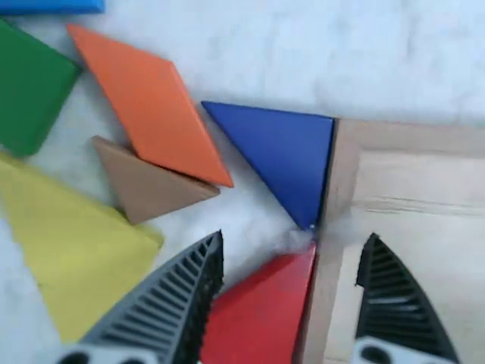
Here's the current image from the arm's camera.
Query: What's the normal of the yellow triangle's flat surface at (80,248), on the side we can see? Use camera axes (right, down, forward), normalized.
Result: x=0.05, y=0.25, z=-0.97
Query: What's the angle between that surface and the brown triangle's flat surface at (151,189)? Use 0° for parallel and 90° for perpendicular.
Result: 9°.
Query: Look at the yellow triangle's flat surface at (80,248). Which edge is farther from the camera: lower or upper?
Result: Lower.
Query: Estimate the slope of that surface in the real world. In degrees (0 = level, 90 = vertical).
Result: 3°.
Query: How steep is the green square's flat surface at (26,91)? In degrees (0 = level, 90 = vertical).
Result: 4°.
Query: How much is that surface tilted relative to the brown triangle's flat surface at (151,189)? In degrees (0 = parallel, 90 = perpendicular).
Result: 11°.
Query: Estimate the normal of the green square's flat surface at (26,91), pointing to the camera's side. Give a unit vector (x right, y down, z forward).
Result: x=0.10, y=0.26, z=-0.96
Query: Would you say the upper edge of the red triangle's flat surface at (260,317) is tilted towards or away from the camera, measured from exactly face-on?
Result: Towards.
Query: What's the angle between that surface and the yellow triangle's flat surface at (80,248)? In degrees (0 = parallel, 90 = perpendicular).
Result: 4°.
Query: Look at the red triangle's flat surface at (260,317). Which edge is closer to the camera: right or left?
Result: Left.
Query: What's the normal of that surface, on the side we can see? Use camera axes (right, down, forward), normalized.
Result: x=0.11, y=0.26, z=-0.96
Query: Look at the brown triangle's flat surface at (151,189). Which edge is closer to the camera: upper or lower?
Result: Upper.
